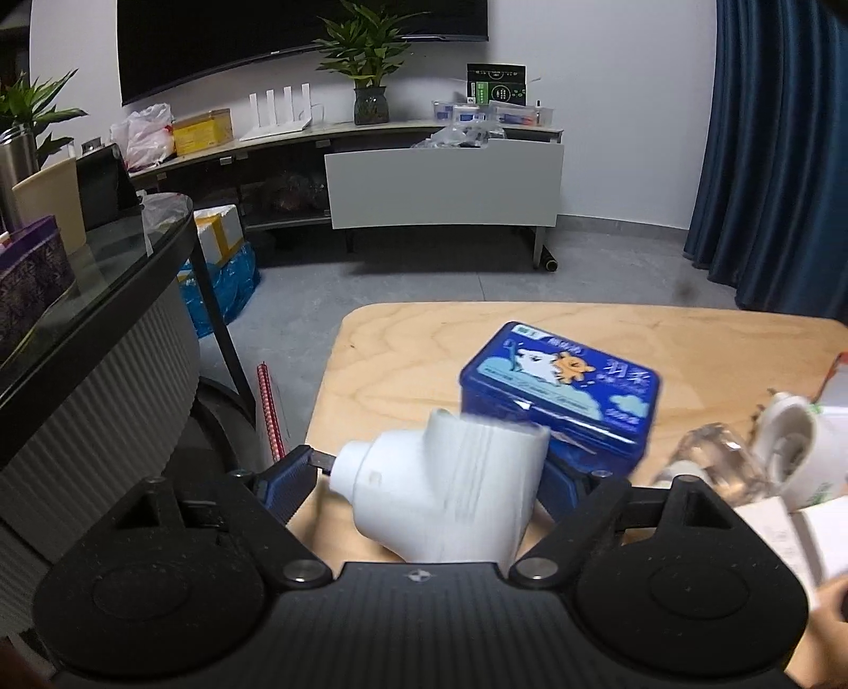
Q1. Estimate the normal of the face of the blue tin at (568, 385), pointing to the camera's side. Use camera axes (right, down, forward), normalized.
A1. [-0.04, -0.80, -0.59]

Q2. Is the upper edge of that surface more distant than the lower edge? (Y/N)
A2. Y

